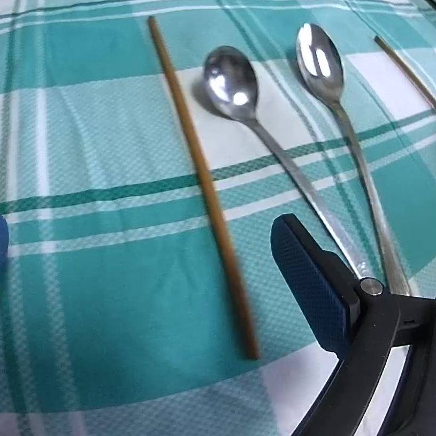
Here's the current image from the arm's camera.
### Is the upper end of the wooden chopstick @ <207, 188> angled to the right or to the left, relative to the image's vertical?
left

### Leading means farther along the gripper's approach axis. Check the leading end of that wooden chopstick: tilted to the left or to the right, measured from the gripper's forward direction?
left

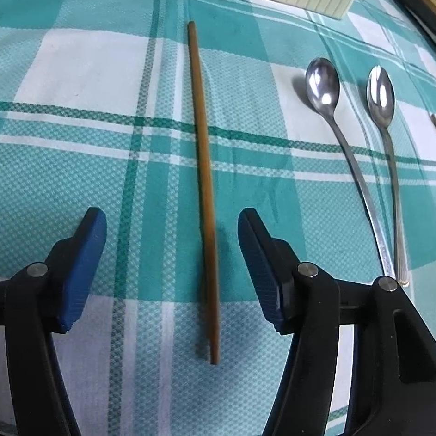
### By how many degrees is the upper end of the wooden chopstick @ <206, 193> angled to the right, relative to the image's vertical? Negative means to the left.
-4

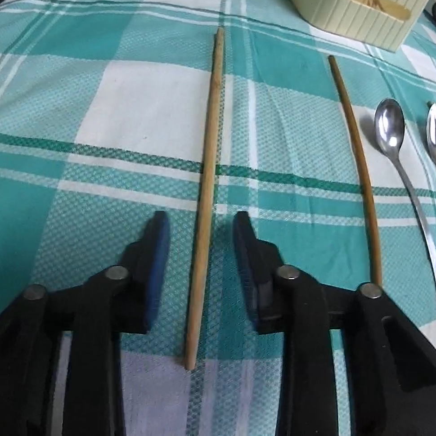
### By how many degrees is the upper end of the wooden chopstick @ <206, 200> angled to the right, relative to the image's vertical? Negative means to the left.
5

